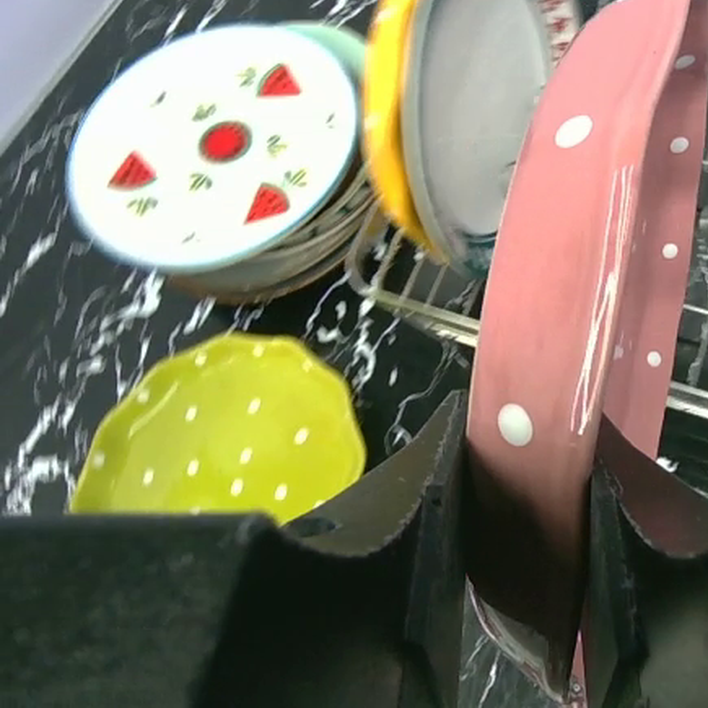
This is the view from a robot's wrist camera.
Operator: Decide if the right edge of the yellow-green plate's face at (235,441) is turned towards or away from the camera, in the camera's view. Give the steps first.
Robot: Normal (right, down, forward): x=-0.38, y=-0.34, z=-0.86
Result: Towards the camera.
